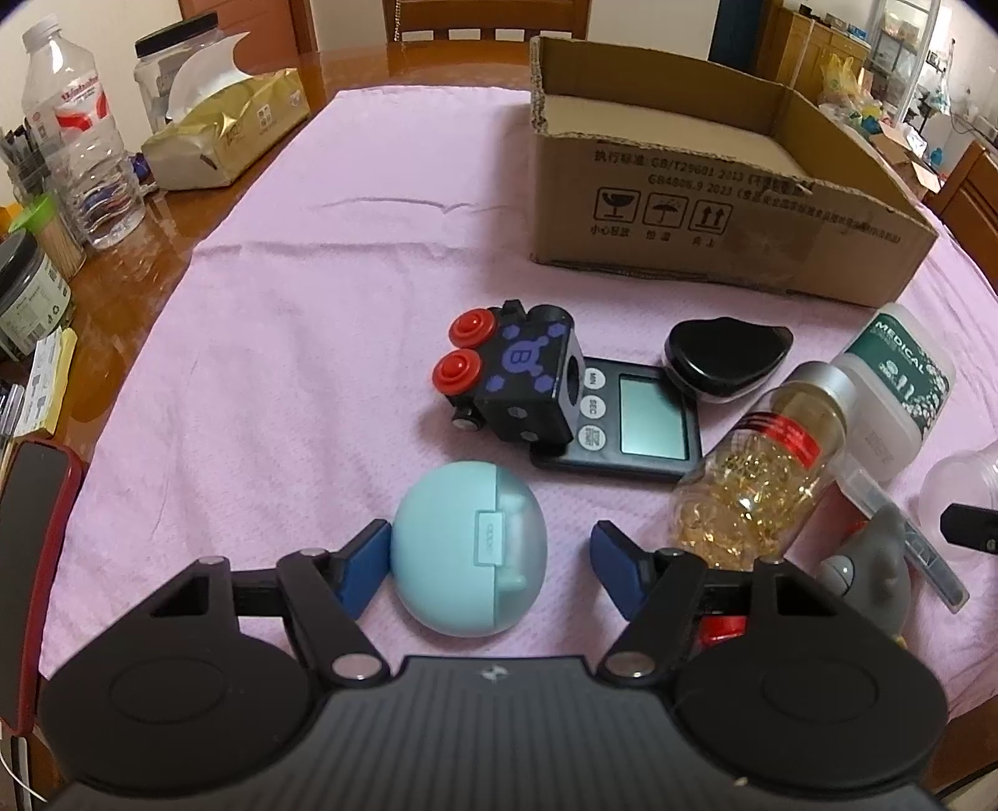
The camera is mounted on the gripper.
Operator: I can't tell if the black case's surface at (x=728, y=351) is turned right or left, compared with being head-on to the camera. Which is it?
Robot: right
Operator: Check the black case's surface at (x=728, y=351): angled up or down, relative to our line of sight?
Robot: up
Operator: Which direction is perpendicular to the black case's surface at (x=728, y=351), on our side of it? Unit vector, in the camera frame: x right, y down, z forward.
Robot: (0.13, -0.60, -0.79)
